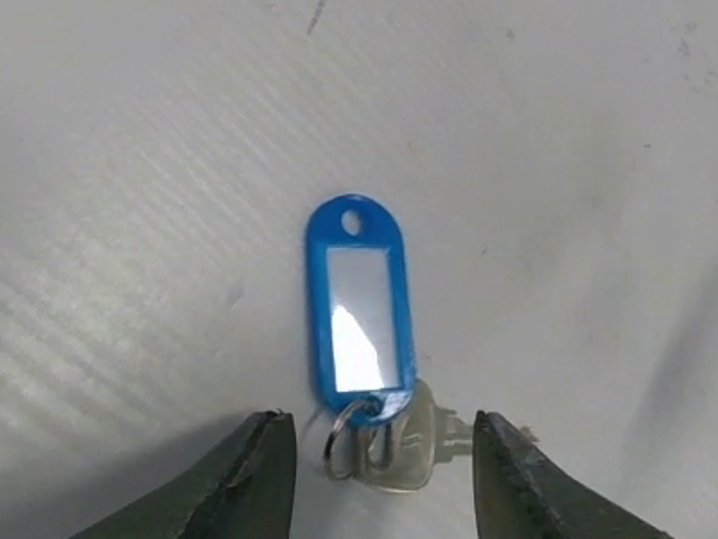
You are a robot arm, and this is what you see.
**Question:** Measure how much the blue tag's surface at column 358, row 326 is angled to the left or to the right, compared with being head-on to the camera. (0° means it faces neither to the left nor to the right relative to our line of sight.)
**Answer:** 31° right

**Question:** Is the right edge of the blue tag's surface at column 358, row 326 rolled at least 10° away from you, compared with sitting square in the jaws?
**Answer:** yes

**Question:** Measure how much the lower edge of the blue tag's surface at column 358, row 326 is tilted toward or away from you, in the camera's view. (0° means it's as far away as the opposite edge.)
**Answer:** 13° toward

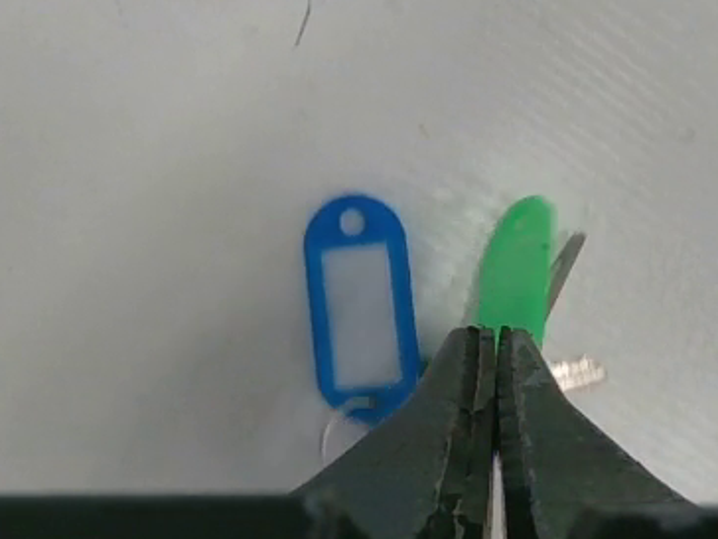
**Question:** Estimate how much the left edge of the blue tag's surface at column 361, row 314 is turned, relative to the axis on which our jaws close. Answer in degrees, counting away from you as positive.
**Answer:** -11

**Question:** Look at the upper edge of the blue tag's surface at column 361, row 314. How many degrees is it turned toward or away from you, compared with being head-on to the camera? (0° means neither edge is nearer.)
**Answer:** 0°

